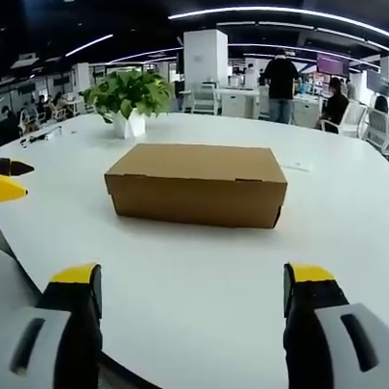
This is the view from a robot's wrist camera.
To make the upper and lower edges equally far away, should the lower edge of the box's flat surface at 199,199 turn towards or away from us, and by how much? turn it 36 degrees towards us
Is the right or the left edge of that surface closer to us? the right edge
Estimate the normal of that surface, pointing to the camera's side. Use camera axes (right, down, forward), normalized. [-0.16, 0.56, -0.81]
